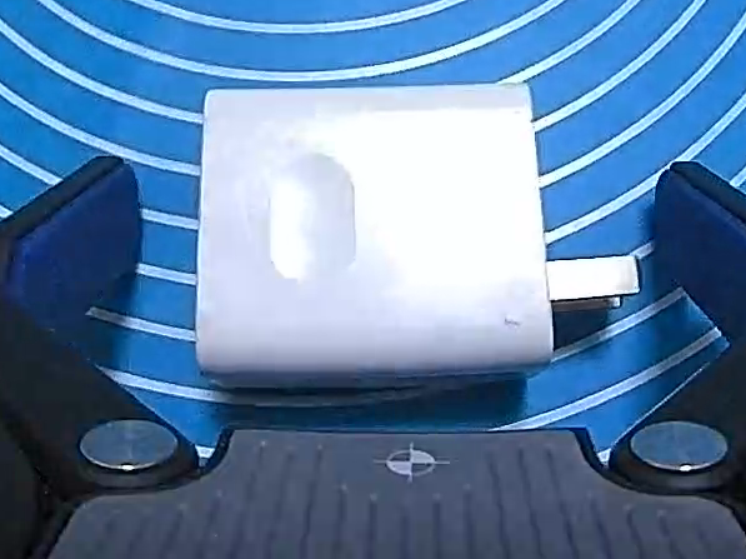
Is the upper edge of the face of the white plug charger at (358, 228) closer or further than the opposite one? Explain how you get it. Normal (right, down, forward): [-0.07, -0.20, -0.98]
Result: Further.
